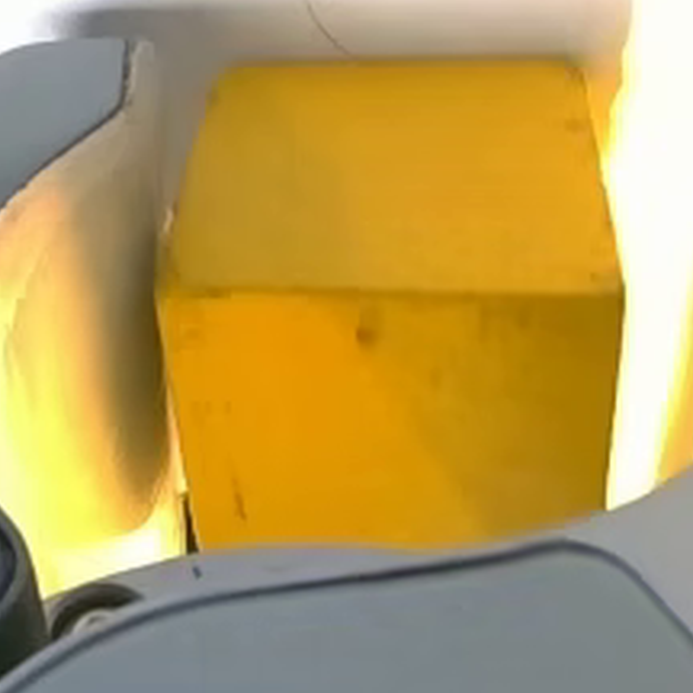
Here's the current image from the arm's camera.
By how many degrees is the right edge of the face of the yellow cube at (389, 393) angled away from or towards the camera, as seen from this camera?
0 degrees
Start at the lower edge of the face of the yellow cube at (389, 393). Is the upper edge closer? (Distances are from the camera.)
Yes
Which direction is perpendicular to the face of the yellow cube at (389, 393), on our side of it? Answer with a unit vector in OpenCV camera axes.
(-0.03, 0.61, -0.79)
